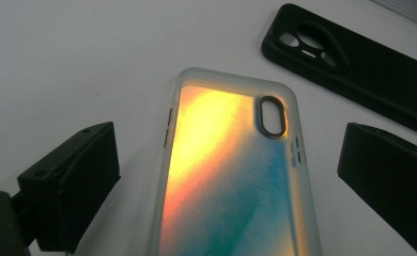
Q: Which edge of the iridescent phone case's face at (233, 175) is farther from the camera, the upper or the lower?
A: the upper edge
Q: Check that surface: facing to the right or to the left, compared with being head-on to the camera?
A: to the right
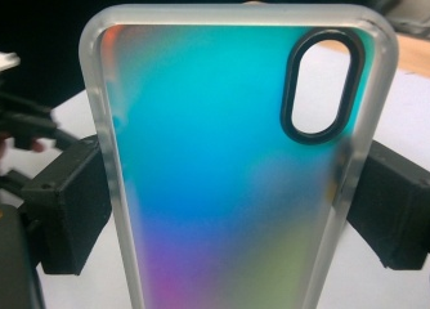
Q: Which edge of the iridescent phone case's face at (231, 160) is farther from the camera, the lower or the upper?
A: the lower edge
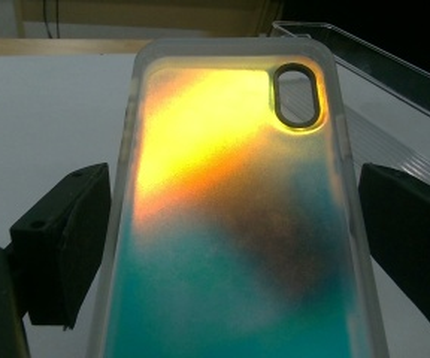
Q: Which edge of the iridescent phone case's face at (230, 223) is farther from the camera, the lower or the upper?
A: the upper edge
